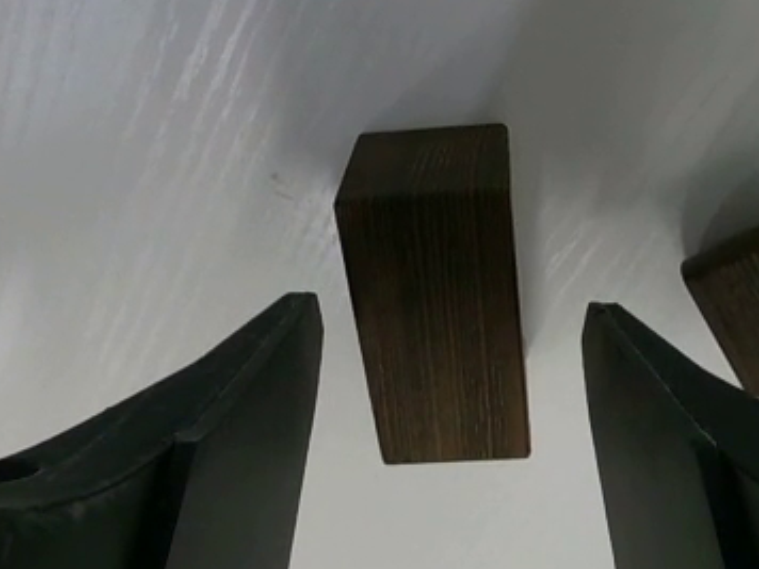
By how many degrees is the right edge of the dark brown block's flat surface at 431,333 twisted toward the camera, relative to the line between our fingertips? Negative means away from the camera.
6
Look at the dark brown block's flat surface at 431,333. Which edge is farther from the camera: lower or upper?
Lower.
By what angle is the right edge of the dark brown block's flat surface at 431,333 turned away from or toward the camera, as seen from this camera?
8 degrees toward.
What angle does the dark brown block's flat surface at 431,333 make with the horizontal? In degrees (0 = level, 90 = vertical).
4 degrees.
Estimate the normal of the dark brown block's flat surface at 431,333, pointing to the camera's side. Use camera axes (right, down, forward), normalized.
x=-0.17, y=0.51, z=-0.84
